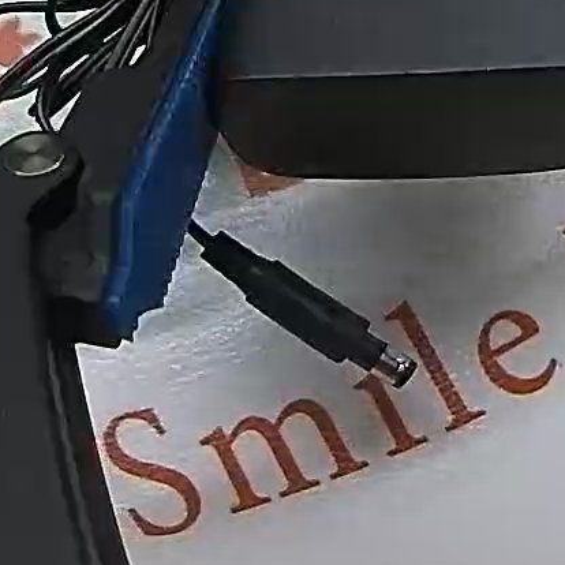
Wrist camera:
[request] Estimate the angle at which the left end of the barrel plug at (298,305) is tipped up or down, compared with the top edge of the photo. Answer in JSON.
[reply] {"direction": "up", "degrees": 35}
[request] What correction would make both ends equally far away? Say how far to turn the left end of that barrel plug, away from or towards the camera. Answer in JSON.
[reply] {"turn": "towards", "degrees": 6}
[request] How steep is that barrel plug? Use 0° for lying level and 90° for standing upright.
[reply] 3°.
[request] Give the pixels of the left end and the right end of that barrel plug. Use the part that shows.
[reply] (189,226) and (410,378)
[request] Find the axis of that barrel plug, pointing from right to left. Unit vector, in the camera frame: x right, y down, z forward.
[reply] x=-0.80, y=-0.59, z=0.12
